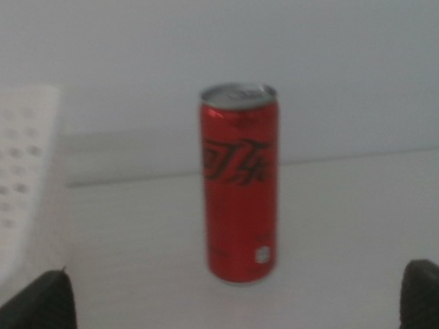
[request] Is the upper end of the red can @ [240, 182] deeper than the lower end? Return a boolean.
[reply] False
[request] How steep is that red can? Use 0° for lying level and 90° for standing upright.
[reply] 87 deg
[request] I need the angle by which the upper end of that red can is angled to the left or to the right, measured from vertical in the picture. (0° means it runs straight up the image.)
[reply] 0 deg
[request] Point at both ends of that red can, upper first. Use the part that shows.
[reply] [240, 84] and [240, 282]
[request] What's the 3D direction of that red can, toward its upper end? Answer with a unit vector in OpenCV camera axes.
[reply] (-0.01, -0.92, -0.40)
